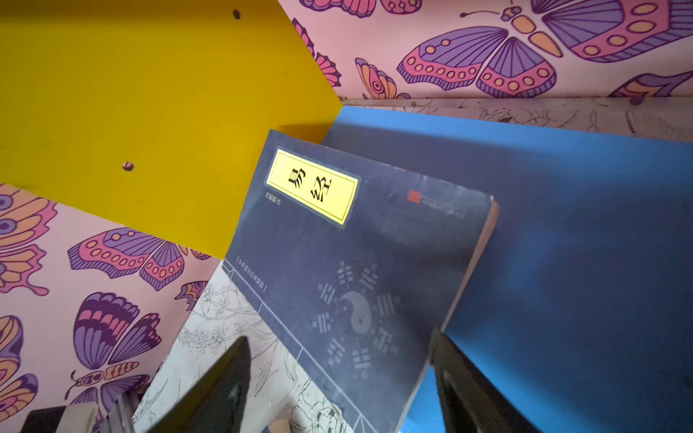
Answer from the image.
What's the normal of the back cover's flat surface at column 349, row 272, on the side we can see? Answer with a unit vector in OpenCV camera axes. x=-0.54, y=-0.18, z=-0.82
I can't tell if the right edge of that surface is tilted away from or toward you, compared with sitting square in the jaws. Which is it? toward
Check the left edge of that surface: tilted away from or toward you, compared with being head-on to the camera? away
